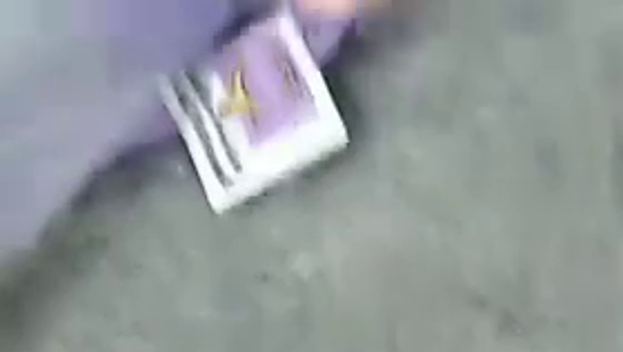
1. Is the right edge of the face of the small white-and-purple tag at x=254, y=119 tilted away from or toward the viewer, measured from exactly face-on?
Toward
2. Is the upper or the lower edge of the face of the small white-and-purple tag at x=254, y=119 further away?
Upper
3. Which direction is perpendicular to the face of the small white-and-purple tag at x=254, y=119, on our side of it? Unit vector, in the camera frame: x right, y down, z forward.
[-0.26, -0.63, -0.73]
